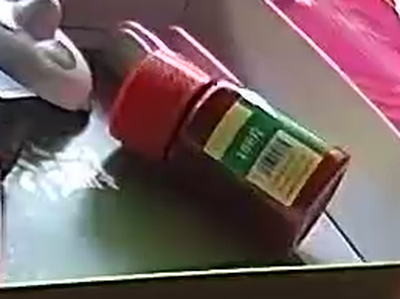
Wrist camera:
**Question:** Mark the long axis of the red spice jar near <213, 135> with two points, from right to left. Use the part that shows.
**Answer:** <323, 211> and <100, 63>

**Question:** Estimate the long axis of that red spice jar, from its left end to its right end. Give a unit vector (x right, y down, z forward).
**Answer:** (0.80, 0.53, -0.26)

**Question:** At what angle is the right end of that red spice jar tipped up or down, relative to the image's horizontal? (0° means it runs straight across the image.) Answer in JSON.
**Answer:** {"direction": "down", "degrees": 34}

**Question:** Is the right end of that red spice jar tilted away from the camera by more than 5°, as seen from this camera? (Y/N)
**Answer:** N

